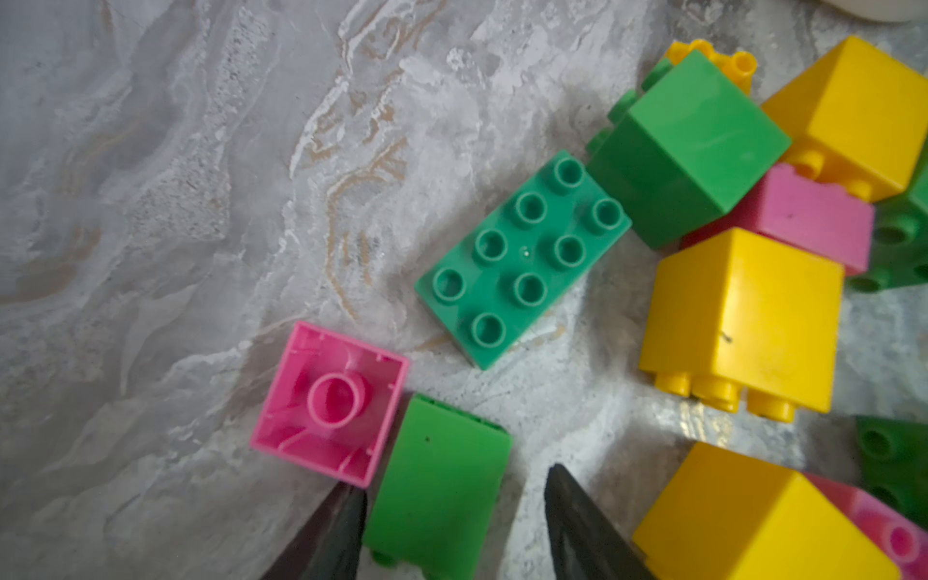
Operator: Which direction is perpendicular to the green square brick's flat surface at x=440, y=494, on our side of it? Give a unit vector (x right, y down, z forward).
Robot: (0.04, -0.18, -0.98)
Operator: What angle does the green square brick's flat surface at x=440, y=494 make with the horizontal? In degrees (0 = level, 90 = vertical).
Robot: 2 deg
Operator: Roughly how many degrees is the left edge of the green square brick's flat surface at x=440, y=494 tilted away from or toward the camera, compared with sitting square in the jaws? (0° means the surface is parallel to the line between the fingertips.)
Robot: 0 deg
